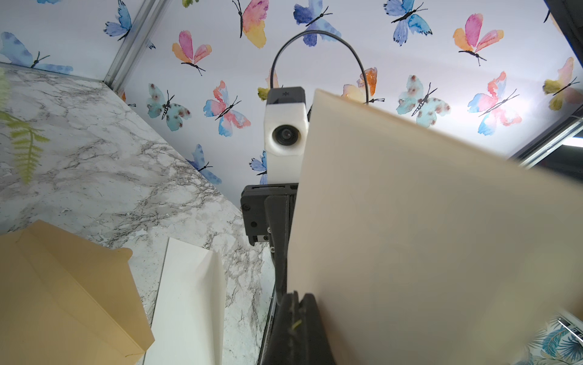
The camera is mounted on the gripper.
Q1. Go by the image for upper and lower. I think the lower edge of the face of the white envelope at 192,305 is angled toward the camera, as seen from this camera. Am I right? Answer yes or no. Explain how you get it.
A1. Normal (right, down, forward): (0.70, -0.67, -0.27)
Result: yes

